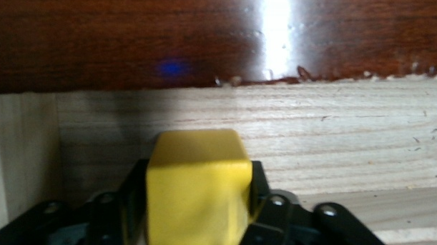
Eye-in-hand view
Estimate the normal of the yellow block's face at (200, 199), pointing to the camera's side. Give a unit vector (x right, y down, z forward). [0.07, 0.23, -0.97]
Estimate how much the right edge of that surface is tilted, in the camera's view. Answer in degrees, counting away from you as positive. 1
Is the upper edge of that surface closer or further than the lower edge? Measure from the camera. Closer
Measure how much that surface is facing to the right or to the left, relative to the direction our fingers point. 4° to the right
